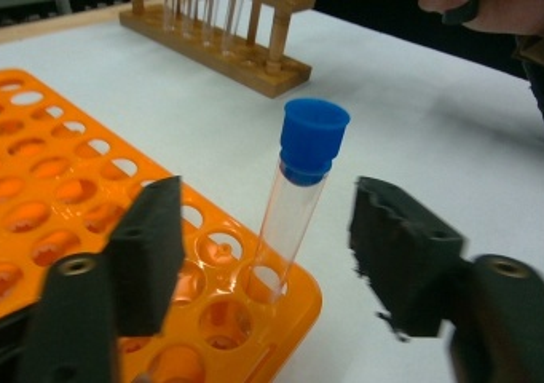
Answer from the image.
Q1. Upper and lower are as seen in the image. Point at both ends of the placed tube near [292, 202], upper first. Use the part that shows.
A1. [325, 101] and [260, 301]

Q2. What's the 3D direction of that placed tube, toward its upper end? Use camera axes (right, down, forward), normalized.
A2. x=0.20, y=-0.75, z=-0.63

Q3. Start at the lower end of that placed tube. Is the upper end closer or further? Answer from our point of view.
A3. closer

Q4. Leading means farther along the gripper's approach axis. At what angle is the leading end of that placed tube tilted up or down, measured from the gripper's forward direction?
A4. down by 67°

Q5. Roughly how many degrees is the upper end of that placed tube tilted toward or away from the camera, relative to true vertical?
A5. away by 4°

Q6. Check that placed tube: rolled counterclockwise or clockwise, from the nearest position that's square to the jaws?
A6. clockwise

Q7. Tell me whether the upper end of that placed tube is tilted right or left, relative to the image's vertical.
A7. right

